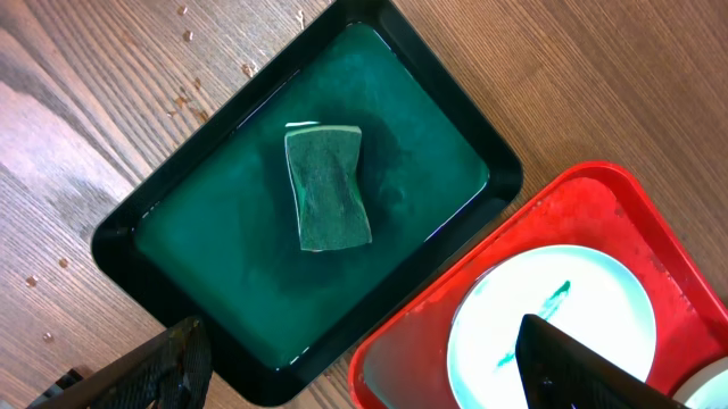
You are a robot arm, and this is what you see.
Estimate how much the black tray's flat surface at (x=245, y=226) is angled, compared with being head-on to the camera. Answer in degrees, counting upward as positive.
-11

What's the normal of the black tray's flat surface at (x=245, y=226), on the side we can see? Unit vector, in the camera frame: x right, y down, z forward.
(0.09, 0.13, -0.99)

